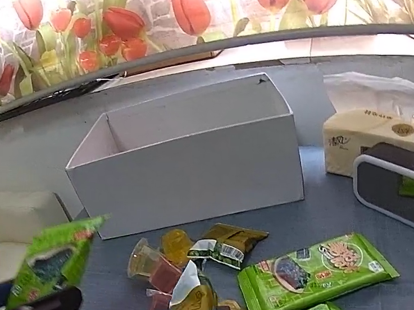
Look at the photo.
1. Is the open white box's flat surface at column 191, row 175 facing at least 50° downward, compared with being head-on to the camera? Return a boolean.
false
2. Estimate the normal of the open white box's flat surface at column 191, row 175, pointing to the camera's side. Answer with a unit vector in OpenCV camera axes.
x=0.02, y=0.45, z=-0.89
